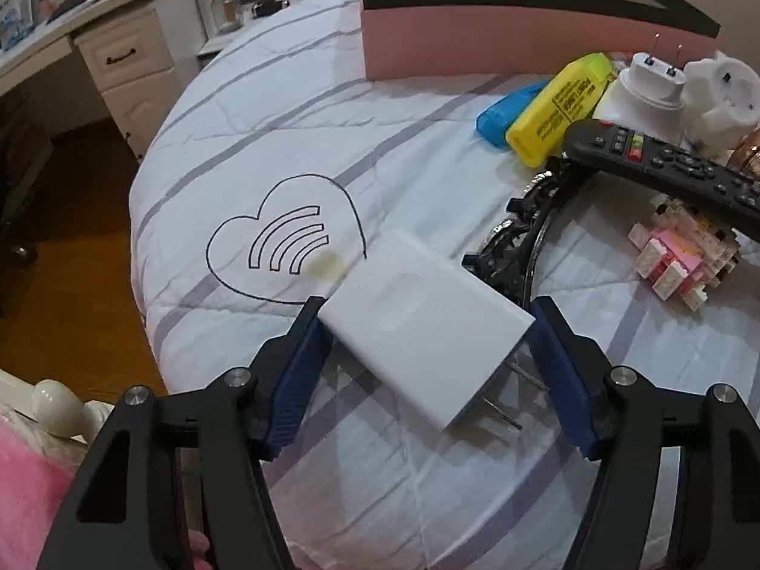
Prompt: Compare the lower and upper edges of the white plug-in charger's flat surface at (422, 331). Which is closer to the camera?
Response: lower

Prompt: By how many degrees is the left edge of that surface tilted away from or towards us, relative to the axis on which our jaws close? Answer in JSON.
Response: {"direction": "away", "degrees": 8}

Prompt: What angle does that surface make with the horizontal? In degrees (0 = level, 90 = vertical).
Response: 12°

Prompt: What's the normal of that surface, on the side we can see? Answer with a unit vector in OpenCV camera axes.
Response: (-0.23, -0.31, -0.92)

